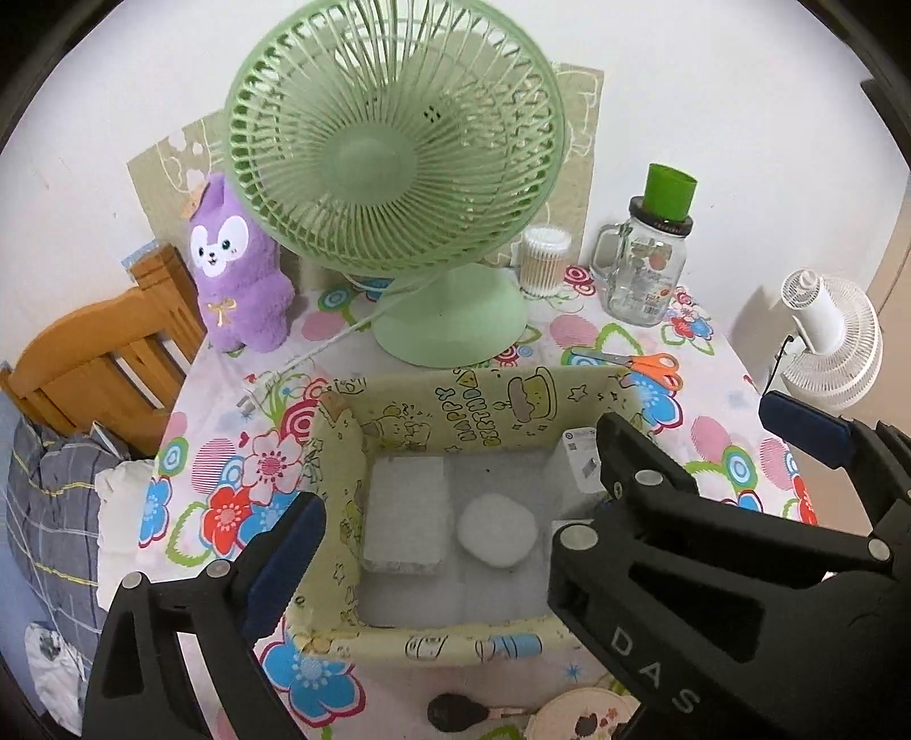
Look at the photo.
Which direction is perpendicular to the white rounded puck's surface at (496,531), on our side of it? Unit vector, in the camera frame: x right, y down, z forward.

(-0.21, -0.71, -0.67)

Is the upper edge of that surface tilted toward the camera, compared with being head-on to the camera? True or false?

false

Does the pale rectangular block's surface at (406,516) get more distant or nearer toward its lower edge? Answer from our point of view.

nearer

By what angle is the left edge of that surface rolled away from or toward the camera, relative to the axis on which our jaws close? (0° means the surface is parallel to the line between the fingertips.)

4° away from the camera

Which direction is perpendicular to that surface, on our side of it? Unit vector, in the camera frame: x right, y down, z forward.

(-0.07, -0.66, -0.75)

